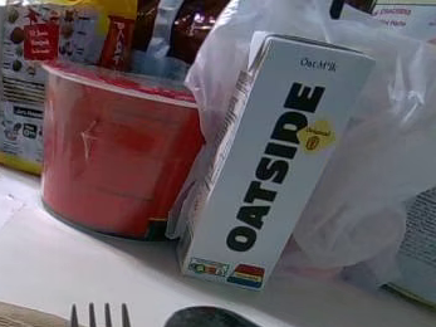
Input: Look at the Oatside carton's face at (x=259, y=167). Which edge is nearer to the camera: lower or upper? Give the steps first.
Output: Normal (right, down, forward): x=0.11, y=0.28, z=-0.95
Result: Upper
